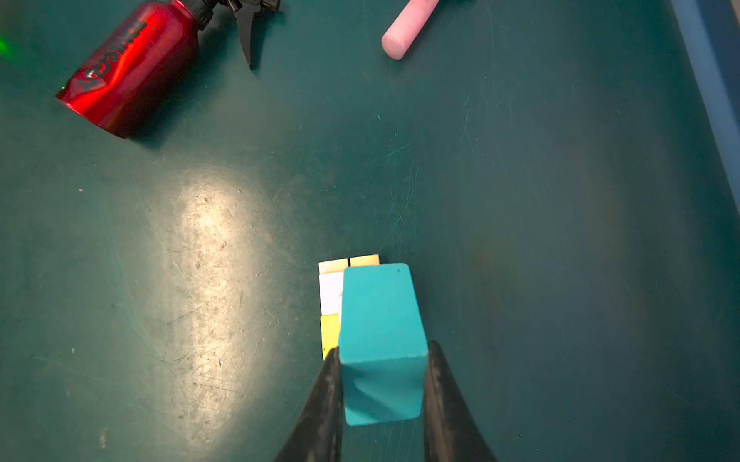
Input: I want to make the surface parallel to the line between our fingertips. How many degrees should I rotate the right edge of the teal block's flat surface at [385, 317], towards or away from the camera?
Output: turn it away from the camera by 5°
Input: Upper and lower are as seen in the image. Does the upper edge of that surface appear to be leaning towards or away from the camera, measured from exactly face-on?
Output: away
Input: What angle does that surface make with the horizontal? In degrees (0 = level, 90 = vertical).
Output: 56°
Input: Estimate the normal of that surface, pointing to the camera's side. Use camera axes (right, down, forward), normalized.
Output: (-0.09, -0.87, -0.49)
